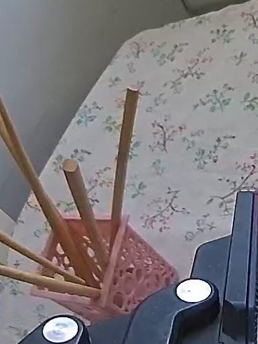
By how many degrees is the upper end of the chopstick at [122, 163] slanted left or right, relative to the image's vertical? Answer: 7° right.
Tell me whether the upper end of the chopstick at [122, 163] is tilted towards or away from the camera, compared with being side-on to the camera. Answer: Towards.
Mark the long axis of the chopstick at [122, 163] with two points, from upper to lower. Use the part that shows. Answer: [133, 88] and [113, 238]
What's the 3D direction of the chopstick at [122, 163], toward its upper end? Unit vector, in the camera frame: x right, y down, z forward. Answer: [0.12, -0.79, -0.60]
